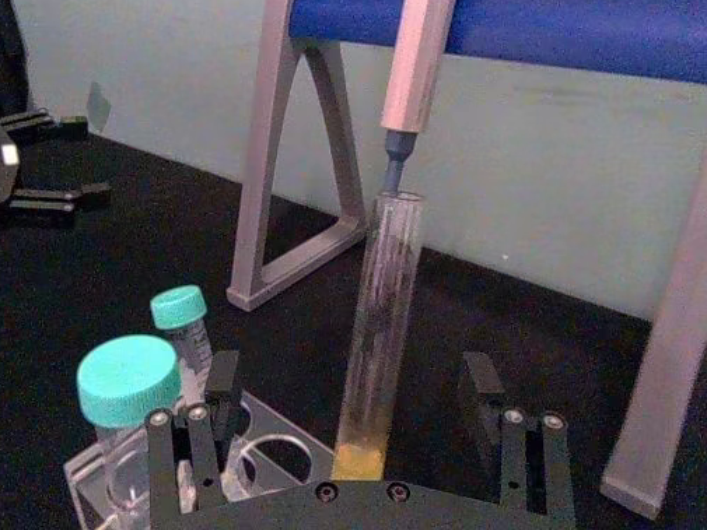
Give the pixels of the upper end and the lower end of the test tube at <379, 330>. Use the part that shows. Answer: <400, 192> and <355, 483>
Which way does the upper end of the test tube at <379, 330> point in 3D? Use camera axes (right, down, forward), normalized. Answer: [0.14, -0.95, -0.29]
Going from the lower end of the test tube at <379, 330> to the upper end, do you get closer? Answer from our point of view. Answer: yes
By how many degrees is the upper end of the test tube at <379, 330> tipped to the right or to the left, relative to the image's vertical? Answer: right by 9 degrees
